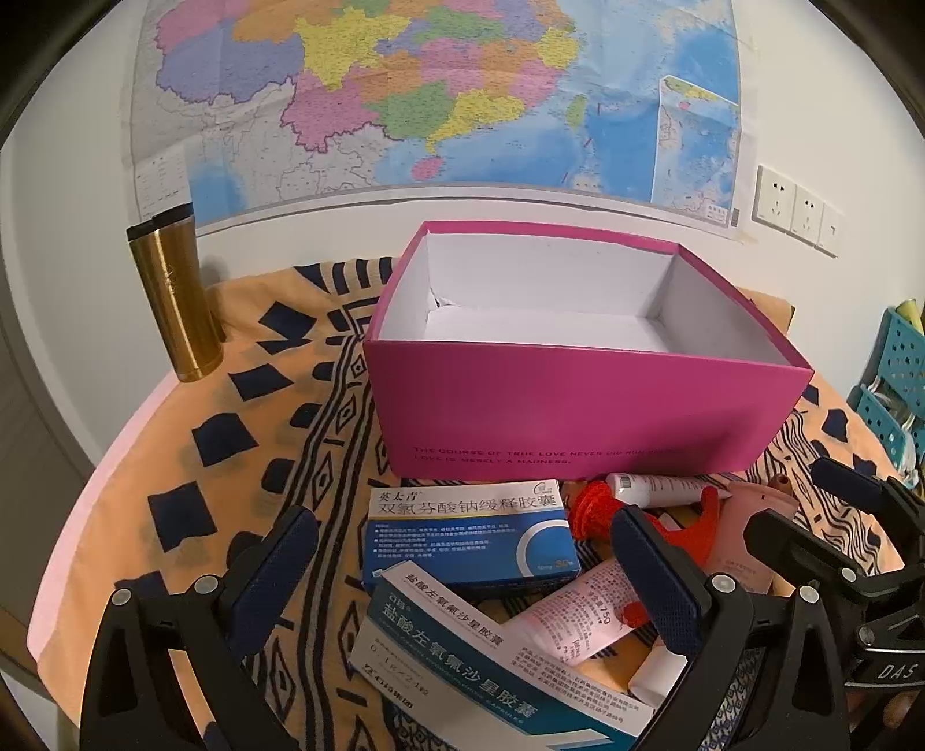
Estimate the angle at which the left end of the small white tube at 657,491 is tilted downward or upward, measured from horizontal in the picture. up by 2°
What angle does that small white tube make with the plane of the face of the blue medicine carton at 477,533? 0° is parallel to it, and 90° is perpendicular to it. 6°
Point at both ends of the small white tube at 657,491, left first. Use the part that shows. 605,488 and 708,492
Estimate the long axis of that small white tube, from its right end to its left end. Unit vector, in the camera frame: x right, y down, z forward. (-0.99, -0.12, -0.02)
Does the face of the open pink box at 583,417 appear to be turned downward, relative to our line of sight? yes
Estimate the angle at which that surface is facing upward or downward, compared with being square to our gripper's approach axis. down by 28°
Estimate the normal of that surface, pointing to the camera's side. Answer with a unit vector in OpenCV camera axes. (-0.04, 0.62, -0.78)
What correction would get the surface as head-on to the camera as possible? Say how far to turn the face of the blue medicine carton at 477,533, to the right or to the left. turn it left by 3°
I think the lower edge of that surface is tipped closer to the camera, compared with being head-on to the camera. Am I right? yes
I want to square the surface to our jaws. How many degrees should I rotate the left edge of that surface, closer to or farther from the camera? 0°
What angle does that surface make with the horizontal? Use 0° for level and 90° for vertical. 1°
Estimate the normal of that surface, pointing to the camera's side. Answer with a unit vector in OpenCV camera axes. (0.01, -0.81, -0.59)
